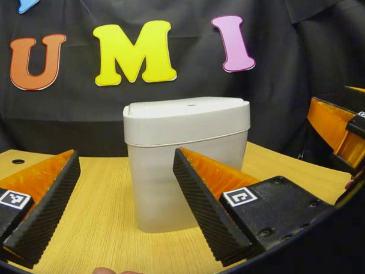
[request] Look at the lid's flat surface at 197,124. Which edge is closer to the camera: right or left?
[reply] left
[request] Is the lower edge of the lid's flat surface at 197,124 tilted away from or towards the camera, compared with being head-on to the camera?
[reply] away
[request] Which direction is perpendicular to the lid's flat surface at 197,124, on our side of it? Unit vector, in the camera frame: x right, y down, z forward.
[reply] x=0.28, y=0.26, z=-0.92
